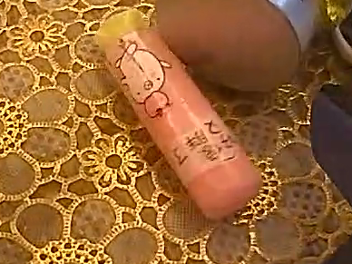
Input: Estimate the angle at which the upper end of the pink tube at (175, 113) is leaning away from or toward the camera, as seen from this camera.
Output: 23° away.
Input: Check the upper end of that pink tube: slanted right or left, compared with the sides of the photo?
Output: Left.
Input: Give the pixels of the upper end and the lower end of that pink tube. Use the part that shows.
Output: (111, 15) and (240, 211)
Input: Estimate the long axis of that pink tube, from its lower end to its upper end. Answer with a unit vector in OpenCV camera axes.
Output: (-0.50, -0.79, 0.36)
